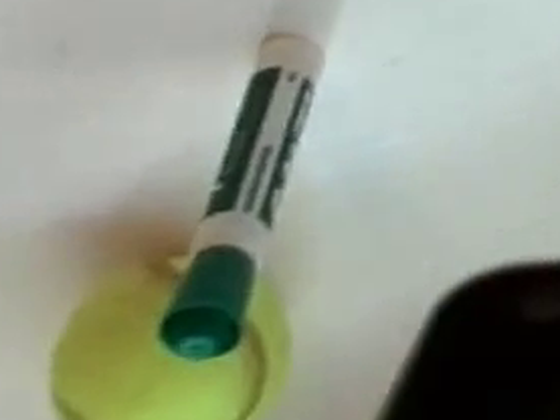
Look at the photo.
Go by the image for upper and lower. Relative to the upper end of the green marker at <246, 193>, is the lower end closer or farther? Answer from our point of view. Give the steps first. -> Ends: lower <191, 360>; upper <297, 36>
Axis, upper to lower (right, down, forward): x=-0.14, y=0.64, z=-0.76
Result: closer
